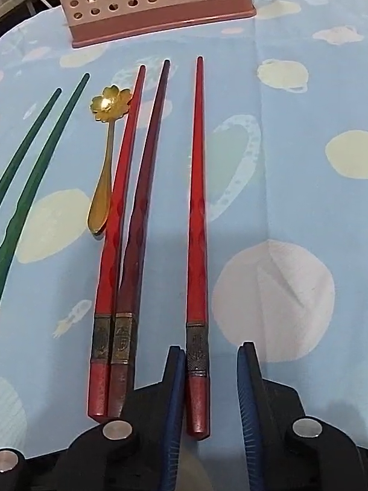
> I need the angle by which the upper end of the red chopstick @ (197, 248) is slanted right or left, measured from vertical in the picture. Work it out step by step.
Ends: upper (199, 56); lower (198, 440)
Result: 0 deg
